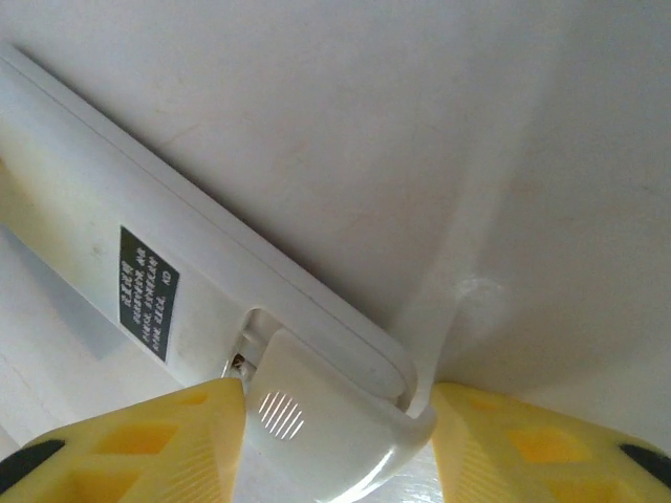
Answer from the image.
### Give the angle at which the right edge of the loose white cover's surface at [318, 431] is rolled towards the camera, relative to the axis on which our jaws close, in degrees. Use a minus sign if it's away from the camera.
29

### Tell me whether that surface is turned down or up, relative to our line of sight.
Down.

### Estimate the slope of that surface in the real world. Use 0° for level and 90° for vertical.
9°.

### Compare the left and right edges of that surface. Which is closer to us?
Right.

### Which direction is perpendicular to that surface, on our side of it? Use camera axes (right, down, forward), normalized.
[-0.48, 0.34, -0.81]

